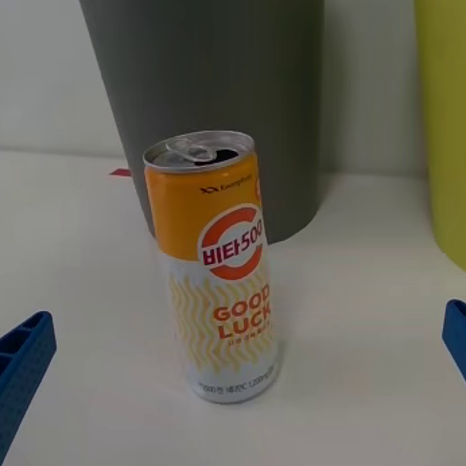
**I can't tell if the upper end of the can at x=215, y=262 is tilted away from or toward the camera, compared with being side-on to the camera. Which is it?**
Toward

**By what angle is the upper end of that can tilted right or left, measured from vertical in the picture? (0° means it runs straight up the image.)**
8 deg left

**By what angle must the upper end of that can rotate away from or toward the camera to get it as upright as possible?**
0 deg

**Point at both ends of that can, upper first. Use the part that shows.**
x=198, y=131 and x=235, y=402

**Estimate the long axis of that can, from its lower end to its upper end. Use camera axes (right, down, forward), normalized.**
x=-0.11, y=-0.88, z=-0.47

